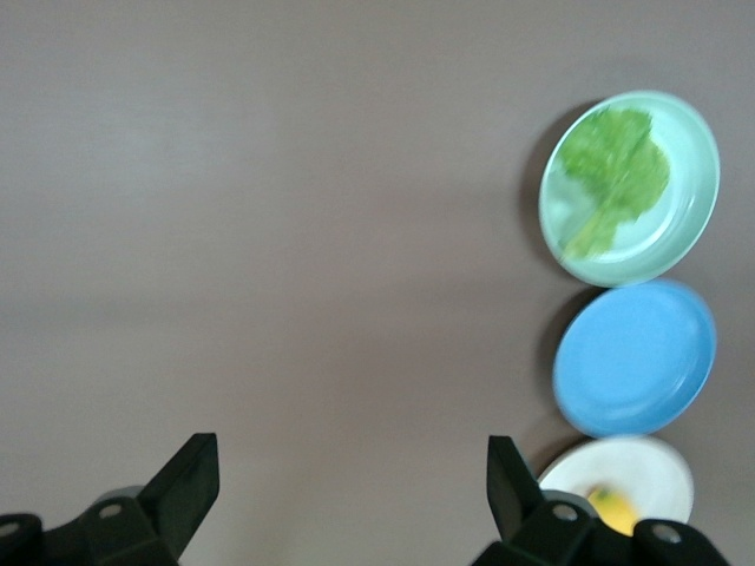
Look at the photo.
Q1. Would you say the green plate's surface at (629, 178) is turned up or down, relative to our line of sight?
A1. down

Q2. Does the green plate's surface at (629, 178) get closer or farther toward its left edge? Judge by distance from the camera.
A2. closer

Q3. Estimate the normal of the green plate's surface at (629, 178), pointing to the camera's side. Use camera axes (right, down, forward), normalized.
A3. (0.09, 0.31, -0.95)

